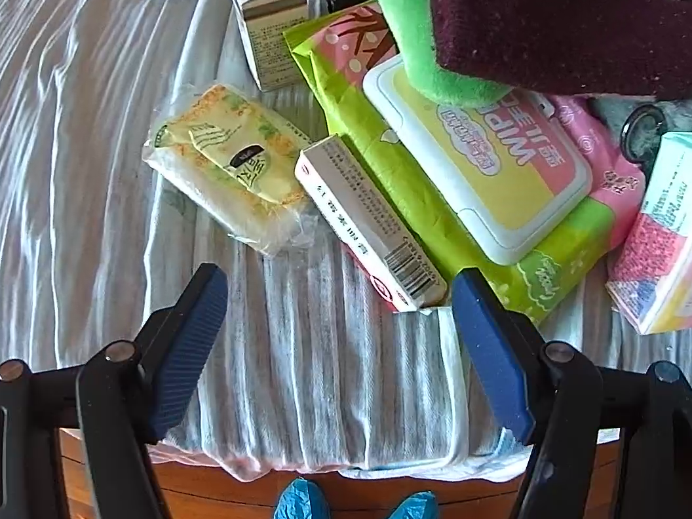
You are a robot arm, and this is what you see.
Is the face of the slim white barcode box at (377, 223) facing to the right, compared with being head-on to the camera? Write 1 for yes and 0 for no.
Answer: 1
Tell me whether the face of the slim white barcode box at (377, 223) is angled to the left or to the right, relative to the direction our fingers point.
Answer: To the right
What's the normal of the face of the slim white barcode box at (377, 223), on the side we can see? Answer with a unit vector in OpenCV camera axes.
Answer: (0.19, -0.16, -0.97)
